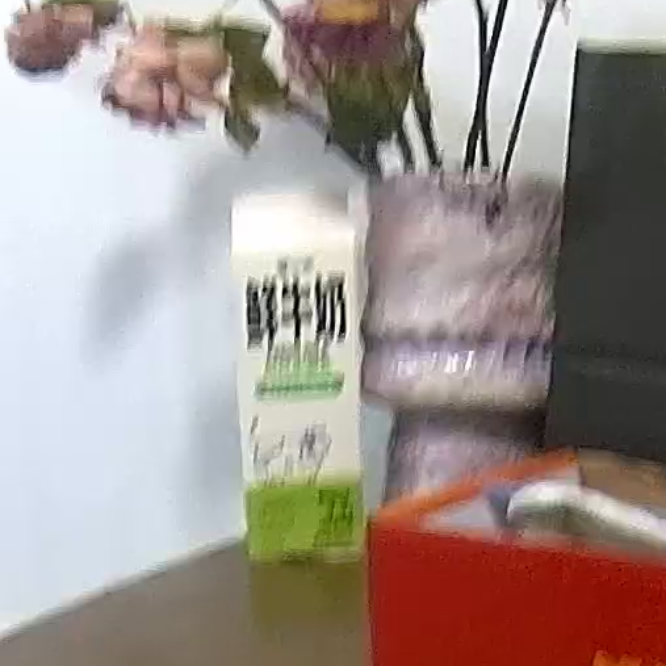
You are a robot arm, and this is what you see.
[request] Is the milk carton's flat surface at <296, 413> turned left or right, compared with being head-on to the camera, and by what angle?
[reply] 2° right
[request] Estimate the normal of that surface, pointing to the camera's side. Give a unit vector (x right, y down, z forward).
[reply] (0.07, -0.02, -1.00)
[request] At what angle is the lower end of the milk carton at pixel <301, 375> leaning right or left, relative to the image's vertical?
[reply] 1° right
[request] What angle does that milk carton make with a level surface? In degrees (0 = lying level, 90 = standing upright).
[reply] 89°
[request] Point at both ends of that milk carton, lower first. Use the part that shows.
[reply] <306, 560> and <300, 192>
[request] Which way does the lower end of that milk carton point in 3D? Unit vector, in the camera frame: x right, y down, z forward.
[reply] (0.02, 1.00, -0.02)
